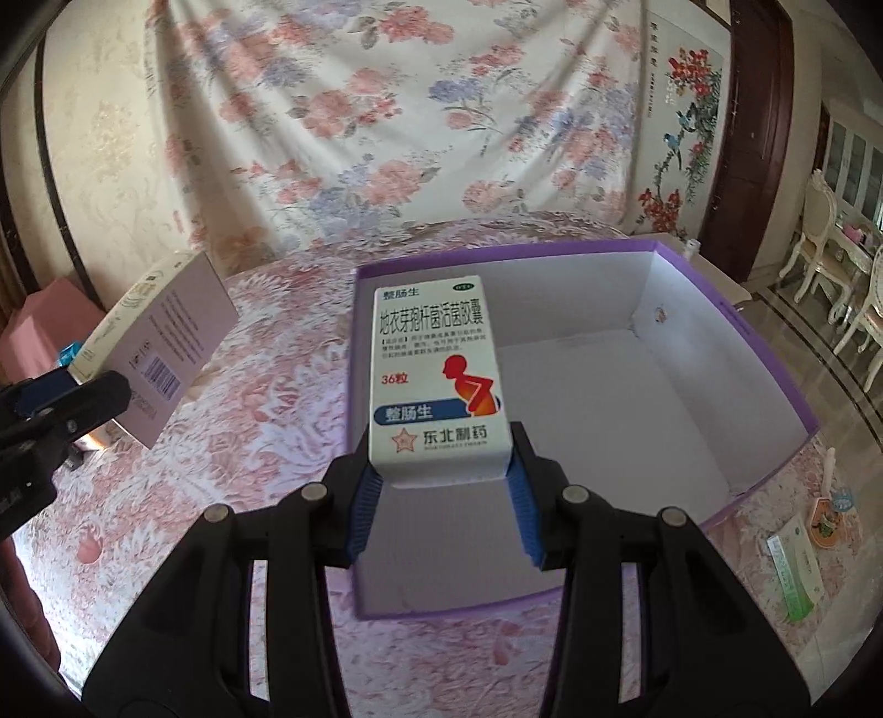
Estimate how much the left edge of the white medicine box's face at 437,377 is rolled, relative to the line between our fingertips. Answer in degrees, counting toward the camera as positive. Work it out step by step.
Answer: Normal (right, down, forward): (-0.09, -0.51, -0.85)
Line between the fingertips: (1.00, 0.00, -0.01)
Result: -4
